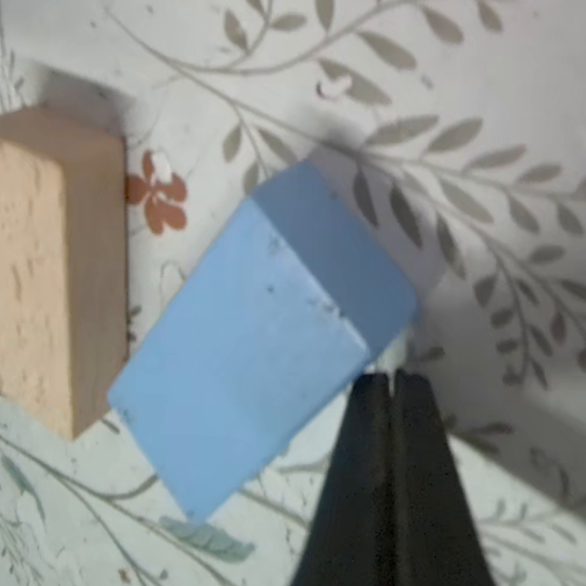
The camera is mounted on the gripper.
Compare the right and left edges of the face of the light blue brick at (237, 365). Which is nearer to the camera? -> Right
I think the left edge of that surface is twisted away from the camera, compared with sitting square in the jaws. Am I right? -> Yes
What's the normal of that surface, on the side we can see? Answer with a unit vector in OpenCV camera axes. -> (-0.59, 0.45, -0.67)
